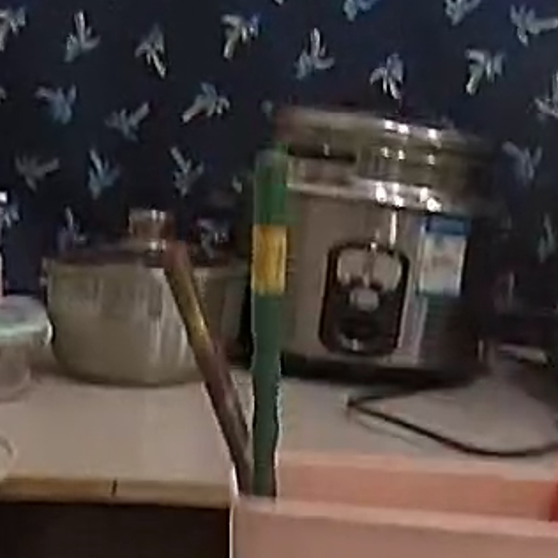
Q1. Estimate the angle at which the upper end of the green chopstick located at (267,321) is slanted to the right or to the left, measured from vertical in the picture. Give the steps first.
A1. Ends: upper (272,149); lower (265,495)
Result: to the right by 1°

